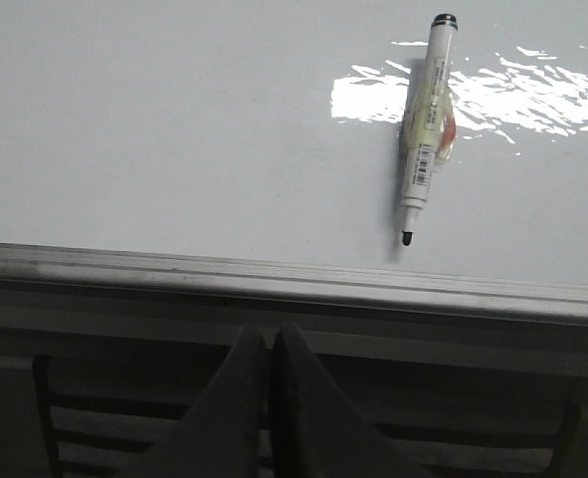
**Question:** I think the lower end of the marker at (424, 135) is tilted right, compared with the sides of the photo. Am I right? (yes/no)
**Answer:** no

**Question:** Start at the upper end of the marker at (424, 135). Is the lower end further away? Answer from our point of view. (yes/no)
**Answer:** no

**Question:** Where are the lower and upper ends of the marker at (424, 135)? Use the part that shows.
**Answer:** (406, 245) and (445, 14)

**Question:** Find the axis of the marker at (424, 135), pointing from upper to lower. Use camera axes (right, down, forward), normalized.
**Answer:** (-0.18, 0.98, -0.08)

